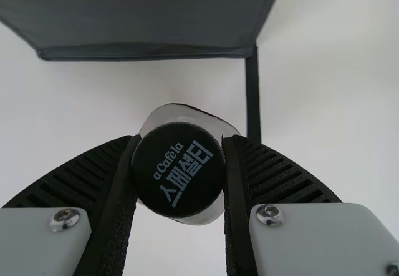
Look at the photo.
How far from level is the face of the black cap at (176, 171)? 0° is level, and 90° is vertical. 10 degrees
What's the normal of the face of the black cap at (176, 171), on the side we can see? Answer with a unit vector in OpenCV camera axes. x=-0.03, y=0.04, z=-1.00
